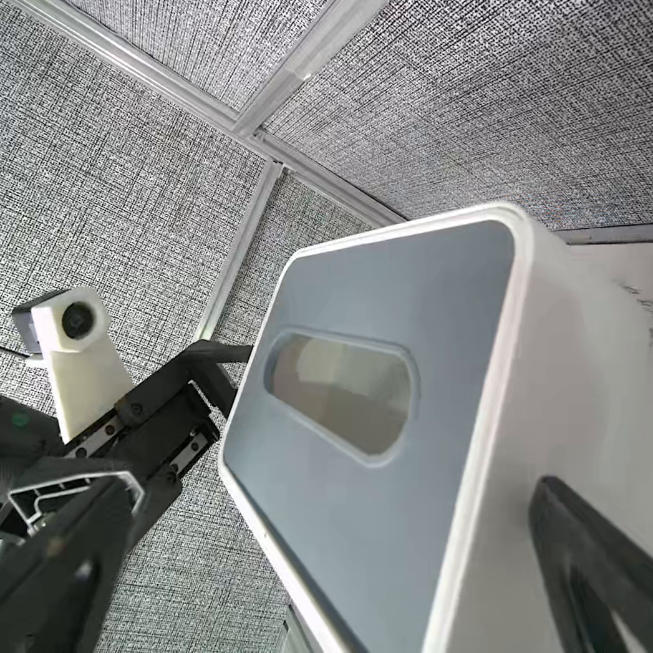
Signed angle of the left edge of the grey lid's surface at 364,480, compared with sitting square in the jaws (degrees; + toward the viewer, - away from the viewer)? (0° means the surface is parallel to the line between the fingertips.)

-55

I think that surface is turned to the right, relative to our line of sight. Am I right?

no

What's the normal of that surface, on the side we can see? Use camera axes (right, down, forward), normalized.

x=-0.83, y=-0.35, z=-0.44

